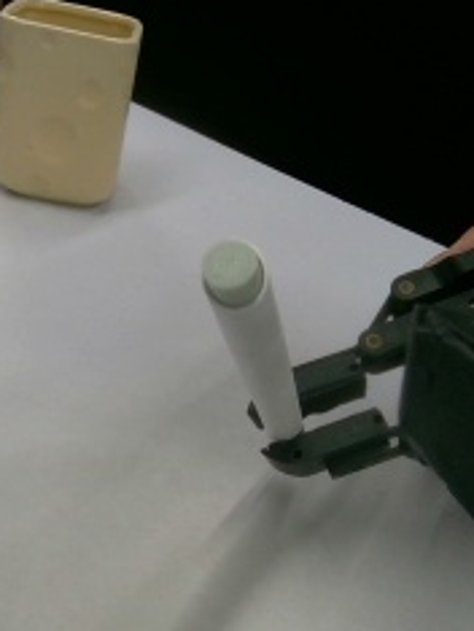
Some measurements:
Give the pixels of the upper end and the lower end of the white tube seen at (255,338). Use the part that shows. (219,242) and (292,437)
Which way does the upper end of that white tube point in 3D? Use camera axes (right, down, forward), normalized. [-0.18, -0.45, -0.88]
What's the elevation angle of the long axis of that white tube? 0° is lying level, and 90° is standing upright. 52 deg
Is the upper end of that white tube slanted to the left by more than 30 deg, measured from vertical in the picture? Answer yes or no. No
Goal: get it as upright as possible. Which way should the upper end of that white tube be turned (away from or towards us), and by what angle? Turn it away from us by 35 deg
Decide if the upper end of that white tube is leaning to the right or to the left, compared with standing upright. To the left
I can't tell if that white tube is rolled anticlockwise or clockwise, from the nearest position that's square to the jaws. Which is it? Anticlockwise
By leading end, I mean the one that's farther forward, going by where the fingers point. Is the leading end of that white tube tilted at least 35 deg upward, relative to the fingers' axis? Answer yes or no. No
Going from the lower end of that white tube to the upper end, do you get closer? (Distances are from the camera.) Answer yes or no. Yes
